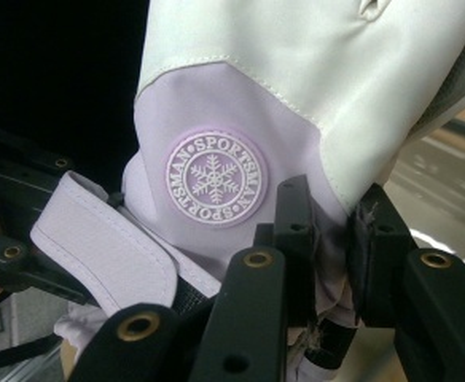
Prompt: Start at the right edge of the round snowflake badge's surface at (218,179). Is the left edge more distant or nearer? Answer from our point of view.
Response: more distant

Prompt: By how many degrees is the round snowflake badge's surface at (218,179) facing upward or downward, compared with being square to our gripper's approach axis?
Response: down by 1 degree

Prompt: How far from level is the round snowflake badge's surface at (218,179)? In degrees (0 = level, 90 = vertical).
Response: 56 degrees

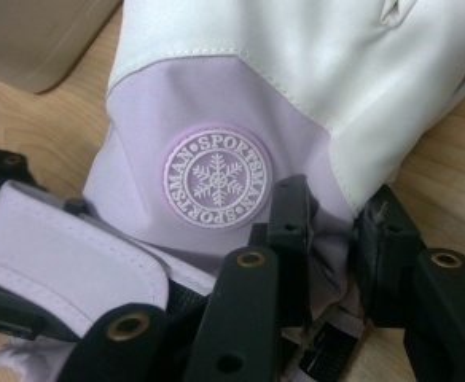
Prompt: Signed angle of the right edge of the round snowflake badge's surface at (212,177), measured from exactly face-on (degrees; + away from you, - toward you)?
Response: -5

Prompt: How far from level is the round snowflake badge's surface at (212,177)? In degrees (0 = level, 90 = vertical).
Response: 45 degrees

